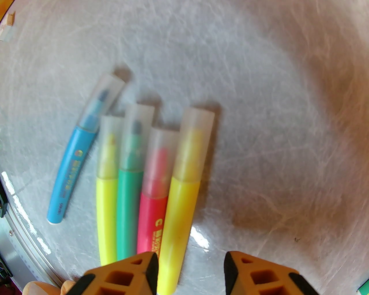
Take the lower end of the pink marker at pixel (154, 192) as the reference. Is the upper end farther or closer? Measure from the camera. Closer.
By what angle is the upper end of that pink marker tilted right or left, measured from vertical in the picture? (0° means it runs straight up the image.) Right by 8°.
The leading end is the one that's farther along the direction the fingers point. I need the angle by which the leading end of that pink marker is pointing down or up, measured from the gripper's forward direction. Up by 70°.
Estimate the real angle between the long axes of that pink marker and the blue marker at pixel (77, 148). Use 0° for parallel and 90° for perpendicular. 26°.
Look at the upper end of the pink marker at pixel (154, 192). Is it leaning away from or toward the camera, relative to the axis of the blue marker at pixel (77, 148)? Away.
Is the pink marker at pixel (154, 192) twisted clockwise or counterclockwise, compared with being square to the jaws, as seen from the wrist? Clockwise.
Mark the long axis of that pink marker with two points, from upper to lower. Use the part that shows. (164, 129) and (147, 254)
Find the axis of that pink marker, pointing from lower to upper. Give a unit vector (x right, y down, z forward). (0.17, -0.98, -0.08)
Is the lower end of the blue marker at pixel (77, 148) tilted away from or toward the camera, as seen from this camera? Away.
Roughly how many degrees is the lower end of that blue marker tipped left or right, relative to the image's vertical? Left by 22°.
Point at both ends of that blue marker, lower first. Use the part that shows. (53, 224) and (114, 75)
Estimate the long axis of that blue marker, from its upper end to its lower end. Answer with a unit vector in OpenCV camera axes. (-0.56, 0.80, 0.20)
